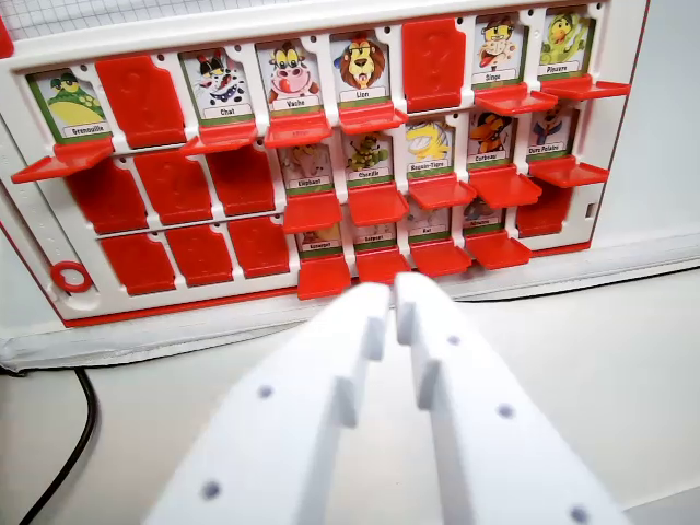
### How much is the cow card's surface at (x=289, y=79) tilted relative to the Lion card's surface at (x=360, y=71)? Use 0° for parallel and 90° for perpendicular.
1 deg

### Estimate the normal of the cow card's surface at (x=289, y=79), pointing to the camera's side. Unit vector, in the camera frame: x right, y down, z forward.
x=0.11, y=0.56, z=-0.82

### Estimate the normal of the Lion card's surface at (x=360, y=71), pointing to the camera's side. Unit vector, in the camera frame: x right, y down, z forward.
x=0.11, y=0.57, z=-0.82

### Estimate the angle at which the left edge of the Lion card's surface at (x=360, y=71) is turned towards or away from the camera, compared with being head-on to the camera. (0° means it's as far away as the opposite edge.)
8 deg towards the camera

